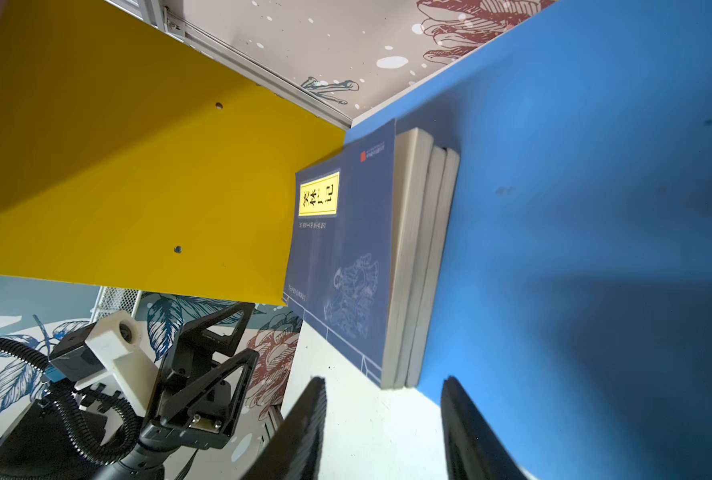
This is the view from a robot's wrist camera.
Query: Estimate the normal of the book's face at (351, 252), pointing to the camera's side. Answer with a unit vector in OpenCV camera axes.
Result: [-0.88, -0.09, -0.47]
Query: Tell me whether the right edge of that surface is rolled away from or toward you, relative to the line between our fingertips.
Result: toward
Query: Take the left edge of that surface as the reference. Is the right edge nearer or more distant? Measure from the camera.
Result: nearer
